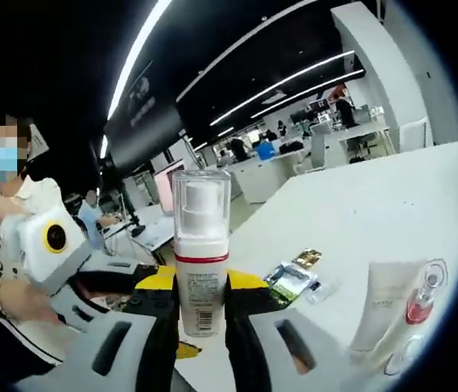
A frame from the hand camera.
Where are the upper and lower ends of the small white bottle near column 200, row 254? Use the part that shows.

column 200, row 170 and column 201, row 336

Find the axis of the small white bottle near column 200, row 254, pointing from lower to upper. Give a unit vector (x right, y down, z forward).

(0.02, -0.99, -0.16)

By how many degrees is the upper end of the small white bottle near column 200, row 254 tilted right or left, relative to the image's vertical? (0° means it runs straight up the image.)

1° left

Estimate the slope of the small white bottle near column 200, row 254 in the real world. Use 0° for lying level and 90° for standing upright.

66°

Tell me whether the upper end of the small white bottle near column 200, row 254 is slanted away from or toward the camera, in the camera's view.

toward

